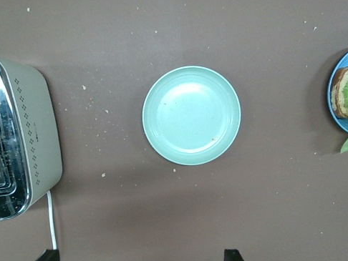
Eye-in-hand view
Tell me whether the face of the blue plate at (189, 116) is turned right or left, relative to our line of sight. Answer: right
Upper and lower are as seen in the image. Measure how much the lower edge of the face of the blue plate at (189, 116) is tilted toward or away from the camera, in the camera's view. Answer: 4 degrees away from the camera
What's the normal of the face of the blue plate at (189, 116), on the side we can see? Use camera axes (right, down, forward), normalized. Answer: (0.09, 0.11, -0.99)
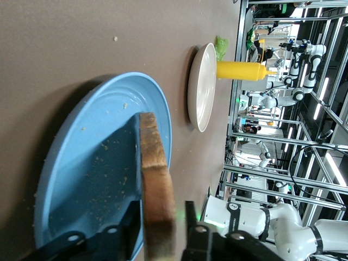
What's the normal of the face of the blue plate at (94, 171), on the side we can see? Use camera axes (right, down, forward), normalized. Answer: (0.94, 0.14, -0.31)
